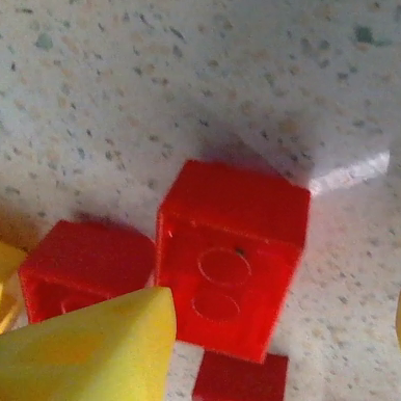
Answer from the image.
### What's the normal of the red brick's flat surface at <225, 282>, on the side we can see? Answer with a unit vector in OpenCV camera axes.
x=-0.31, y=0.62, z=-0.72

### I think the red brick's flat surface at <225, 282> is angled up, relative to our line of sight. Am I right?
no

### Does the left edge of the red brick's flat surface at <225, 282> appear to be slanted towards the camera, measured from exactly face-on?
no

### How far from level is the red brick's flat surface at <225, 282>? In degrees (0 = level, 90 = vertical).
1 deg

